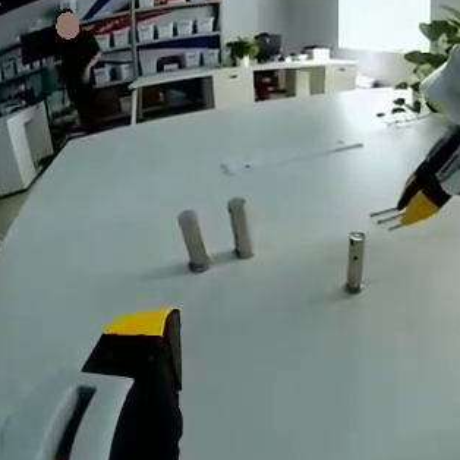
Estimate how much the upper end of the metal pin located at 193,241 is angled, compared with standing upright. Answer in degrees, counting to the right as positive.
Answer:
0
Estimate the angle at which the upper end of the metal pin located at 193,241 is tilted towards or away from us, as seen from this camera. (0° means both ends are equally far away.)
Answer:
32 degrees towards
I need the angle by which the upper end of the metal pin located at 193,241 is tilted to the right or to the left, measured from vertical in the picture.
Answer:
15 degrees left
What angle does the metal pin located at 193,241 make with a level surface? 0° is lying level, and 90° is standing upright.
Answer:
88 degrees
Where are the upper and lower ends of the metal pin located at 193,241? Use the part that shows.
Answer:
185,210 and 202,271
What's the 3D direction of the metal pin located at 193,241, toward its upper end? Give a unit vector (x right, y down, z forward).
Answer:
x=-0.16, y=-0.84, z=-0.51
